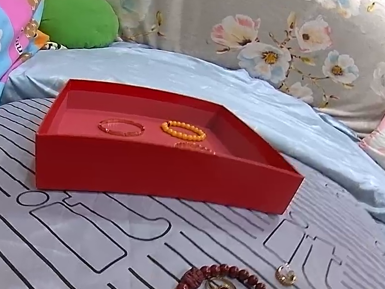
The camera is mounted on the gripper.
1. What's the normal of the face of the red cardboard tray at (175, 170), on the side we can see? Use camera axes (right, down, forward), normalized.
[0.25, 0.44, -0.86]
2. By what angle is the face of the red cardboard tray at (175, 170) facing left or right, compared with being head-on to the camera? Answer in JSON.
{"direction": "right", "degrees": 14}
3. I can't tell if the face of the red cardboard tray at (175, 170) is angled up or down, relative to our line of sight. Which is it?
Down.
